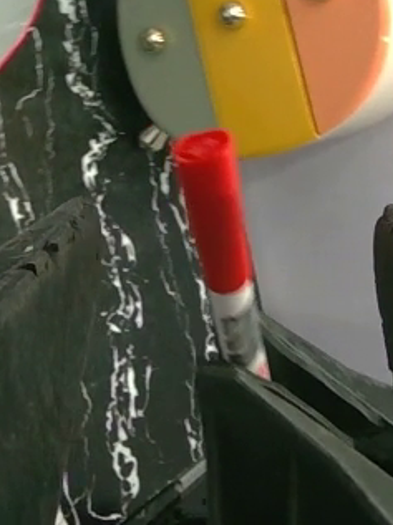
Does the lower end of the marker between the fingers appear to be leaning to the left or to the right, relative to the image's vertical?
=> Right
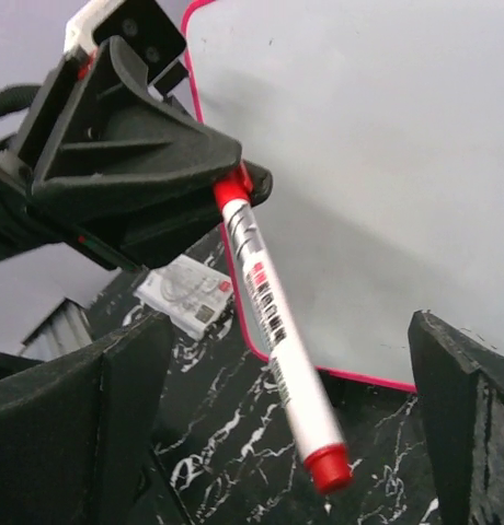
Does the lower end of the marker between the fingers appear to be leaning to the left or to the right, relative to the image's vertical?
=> Right
